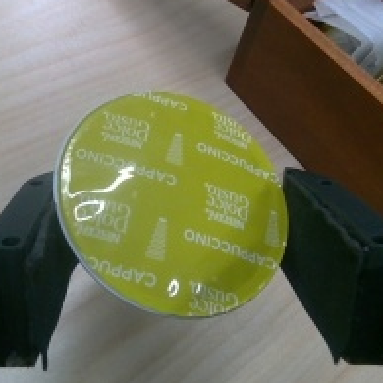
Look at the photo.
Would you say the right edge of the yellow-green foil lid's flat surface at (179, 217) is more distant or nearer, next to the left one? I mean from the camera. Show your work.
Normal (right, down, forward): [0.39, -0.36, -0.85]
Result: More distant.

